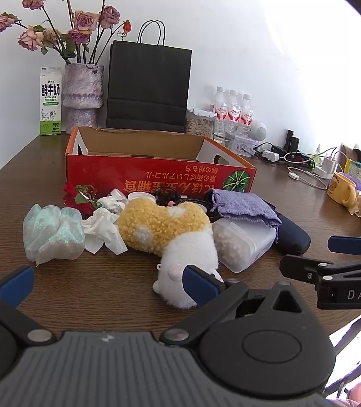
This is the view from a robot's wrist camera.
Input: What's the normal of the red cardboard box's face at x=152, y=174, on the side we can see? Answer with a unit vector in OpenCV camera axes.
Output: (0.31, 0.52, -0.79)
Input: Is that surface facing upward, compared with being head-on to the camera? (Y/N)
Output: N
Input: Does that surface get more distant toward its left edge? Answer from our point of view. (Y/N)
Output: N
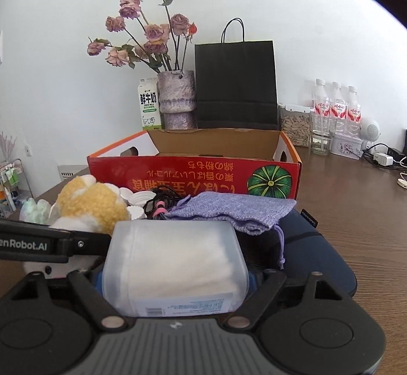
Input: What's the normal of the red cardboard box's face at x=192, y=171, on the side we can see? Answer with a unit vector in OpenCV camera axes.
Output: (-0.23, 0.45, -0.86)
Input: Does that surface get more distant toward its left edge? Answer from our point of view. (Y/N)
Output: Y
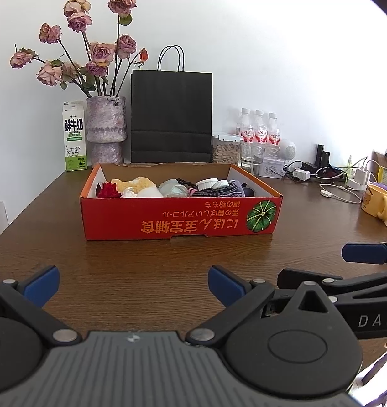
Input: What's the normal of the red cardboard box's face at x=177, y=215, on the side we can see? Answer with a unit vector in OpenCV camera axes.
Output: (0.25, 0.43, -0.87)
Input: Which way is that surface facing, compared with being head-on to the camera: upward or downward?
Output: down
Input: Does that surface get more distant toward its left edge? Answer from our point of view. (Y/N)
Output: N
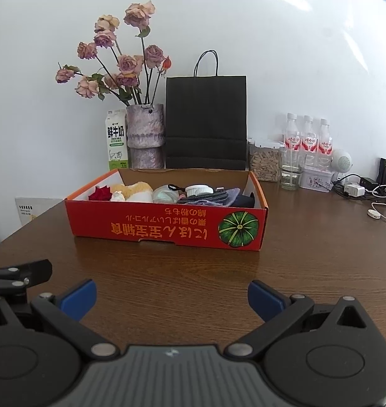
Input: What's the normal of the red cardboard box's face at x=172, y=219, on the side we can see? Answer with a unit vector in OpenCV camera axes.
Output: (-0.12, 0.41, -0.90)
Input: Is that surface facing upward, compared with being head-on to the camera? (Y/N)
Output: N
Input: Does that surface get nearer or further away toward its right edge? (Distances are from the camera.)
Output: nearer
